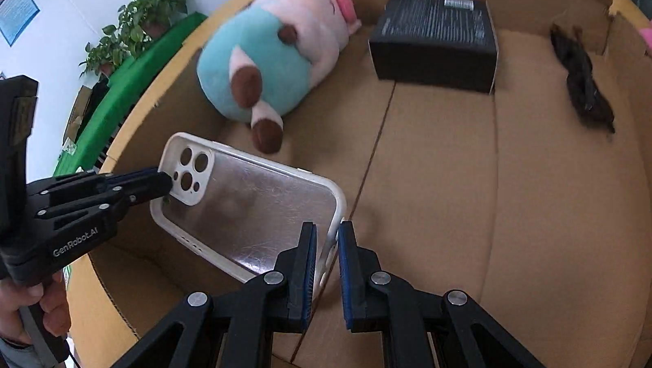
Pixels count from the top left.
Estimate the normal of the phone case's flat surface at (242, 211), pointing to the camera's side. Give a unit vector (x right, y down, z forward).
[-0.22, -0.19, -0.95]

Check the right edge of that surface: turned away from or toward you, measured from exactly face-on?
Toward me.

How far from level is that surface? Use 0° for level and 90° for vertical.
17 deg.

